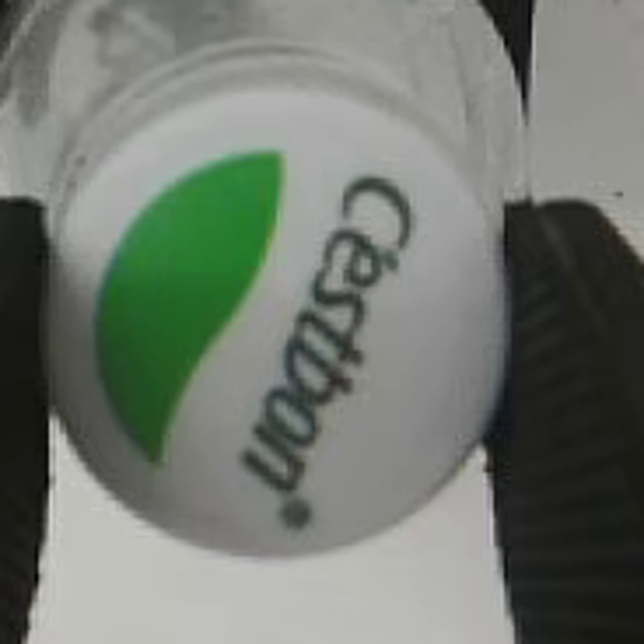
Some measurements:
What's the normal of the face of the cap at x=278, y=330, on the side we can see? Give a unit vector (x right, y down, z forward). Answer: [0.05, 0.26, -0.97]
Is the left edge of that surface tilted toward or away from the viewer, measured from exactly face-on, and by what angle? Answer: 1° toward
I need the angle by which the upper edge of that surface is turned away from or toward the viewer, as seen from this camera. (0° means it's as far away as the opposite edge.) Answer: 15° toward
